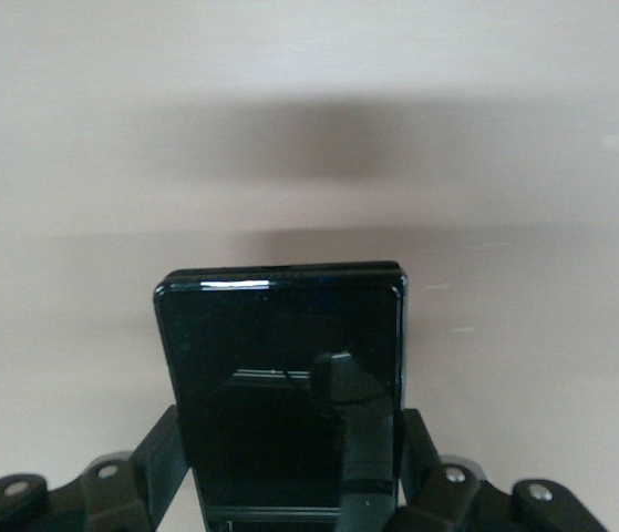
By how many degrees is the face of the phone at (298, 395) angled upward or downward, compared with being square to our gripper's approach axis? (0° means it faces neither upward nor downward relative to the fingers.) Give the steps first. Normal (right, down, forward): [-0.07, 0.33, -0.94]
Fingers: [0.03, -0.11, 0.99]
Result: 13 deg down.
